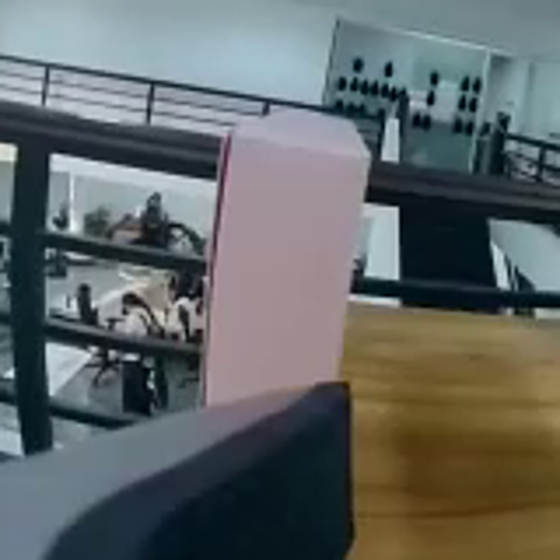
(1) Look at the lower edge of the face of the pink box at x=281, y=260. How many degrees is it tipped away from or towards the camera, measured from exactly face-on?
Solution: 18° away from the camera.
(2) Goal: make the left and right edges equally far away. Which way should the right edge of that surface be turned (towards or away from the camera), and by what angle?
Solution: Turn it 5° away from the camera.
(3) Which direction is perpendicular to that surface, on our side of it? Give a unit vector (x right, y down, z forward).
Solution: x=-0.09, y=0.34, z=-0.94
